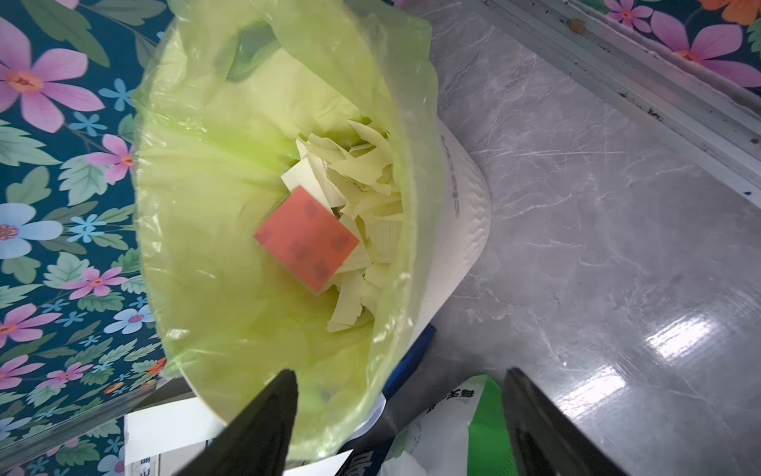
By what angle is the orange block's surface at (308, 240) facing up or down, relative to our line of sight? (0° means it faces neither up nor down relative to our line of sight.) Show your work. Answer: Normal (right, down, forward): (0.14, -0.05, -0.99)
Result: up by 3 degrees
